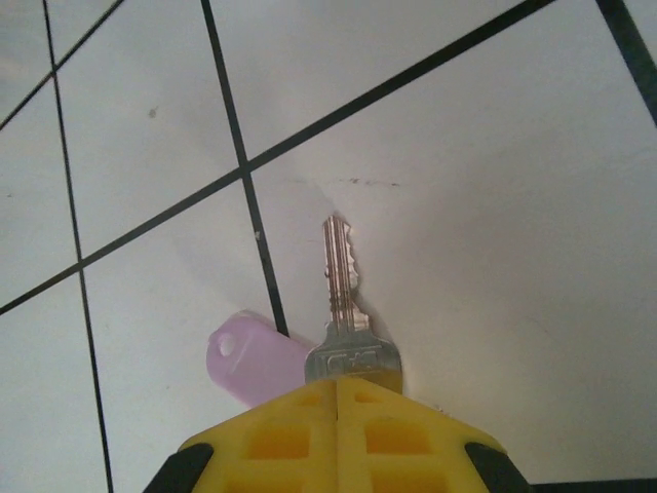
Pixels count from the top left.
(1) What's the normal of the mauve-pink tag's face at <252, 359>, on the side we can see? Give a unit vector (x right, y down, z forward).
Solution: (-0.51, -0.10, -0.85)
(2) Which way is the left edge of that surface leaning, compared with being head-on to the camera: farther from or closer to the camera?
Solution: Farther
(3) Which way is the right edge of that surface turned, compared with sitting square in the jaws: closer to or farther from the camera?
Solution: Closer
